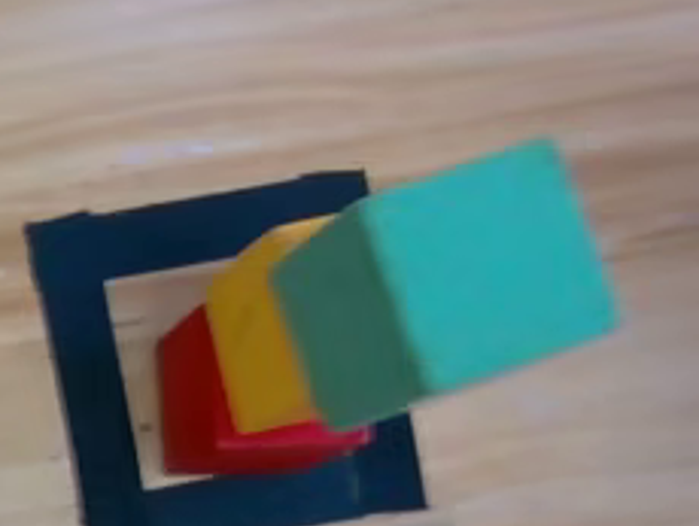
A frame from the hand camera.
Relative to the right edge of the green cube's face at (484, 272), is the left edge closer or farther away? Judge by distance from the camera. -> Closer
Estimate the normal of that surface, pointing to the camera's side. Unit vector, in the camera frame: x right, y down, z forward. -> x=0.41, y=-0.27, z=-0.87
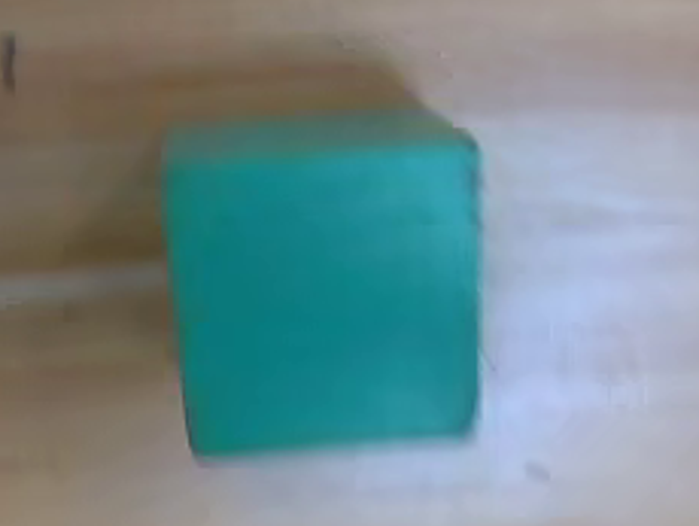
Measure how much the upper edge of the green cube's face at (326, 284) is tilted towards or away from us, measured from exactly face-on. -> 12° towards
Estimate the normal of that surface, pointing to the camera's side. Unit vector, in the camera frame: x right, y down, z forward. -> x=0.09, y=0.19, z=-0.98
